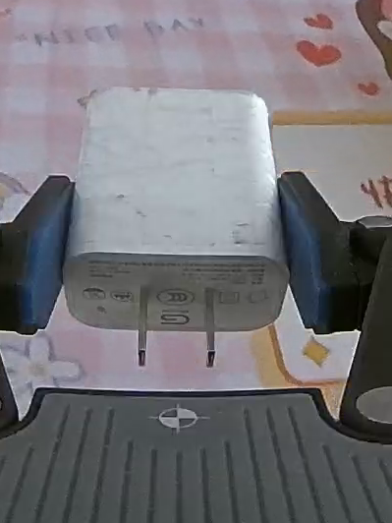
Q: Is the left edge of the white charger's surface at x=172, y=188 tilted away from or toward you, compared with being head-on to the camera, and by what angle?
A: Away by 3 degrees
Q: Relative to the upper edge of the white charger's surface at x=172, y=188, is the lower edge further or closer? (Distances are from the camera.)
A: Closer
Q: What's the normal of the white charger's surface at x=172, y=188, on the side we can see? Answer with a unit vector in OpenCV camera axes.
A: x=-0.02, y=-0.60, z=-0.80
